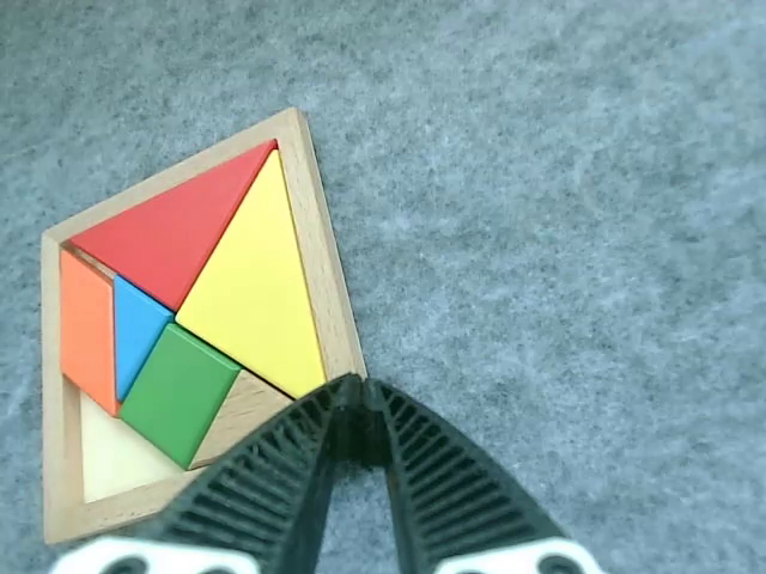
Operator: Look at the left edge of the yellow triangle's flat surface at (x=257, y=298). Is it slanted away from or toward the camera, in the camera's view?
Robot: Away.
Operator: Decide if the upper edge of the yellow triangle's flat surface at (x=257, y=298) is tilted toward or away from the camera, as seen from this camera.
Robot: Away.
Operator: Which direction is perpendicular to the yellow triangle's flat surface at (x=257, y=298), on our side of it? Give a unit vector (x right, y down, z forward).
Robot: x=-0.35, y=-0.28, z=-0.89
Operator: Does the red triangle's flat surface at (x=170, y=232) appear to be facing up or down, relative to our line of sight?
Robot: Up.
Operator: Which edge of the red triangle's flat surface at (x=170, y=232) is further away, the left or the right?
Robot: Left.
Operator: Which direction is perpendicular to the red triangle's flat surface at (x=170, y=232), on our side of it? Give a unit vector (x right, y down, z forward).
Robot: x=-0.37, y=-0.29, z=-0.88
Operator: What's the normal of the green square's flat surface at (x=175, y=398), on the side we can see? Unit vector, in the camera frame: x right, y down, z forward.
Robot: x=-0.39, y=-0.26, z=-0.88
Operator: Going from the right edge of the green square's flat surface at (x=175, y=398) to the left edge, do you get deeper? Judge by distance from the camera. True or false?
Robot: True.
